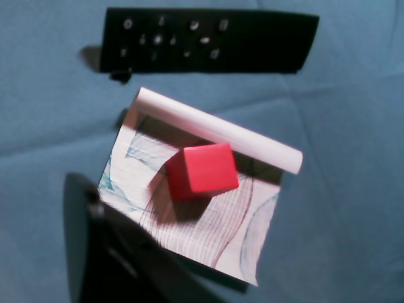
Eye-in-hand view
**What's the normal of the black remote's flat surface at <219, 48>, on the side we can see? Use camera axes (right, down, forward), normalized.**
[0.42, 0.42, -0.80]

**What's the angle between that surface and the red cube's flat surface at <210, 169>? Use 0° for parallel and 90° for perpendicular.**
37 degrees

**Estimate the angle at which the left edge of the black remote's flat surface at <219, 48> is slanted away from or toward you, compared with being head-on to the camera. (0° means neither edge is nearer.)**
toward me by 28 degrees

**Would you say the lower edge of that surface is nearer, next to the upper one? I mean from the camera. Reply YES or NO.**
NO

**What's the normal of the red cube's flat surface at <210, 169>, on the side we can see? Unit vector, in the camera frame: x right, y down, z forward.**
[0.42, -0.22, -0.88]

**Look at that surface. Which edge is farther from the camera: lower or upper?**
the upper edge

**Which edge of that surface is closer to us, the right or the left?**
the left edge

